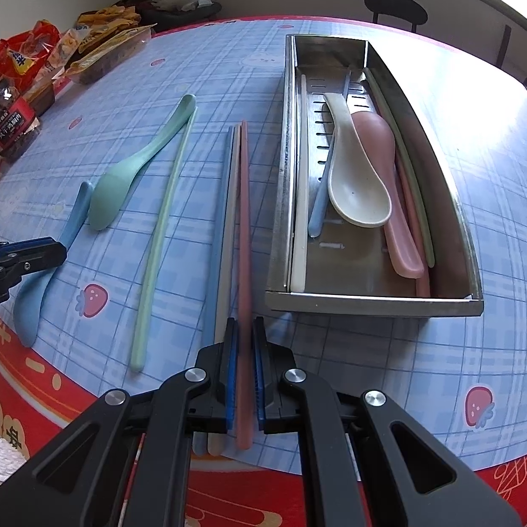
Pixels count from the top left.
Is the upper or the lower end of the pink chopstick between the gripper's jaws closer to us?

Lower

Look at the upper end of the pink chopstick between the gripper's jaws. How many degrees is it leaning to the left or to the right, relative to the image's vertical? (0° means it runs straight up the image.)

0°

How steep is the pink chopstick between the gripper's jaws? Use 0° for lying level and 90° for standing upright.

0°

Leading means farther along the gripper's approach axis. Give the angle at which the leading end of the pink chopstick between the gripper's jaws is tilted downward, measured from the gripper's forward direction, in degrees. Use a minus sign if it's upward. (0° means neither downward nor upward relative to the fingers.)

-51

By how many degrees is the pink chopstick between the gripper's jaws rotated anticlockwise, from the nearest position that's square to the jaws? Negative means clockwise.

0

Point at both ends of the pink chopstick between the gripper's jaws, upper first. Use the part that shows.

column 244, row 120 and column 245, row 449

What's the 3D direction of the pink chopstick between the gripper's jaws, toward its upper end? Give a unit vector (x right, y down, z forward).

[-0.03, -0.92, 0.39]

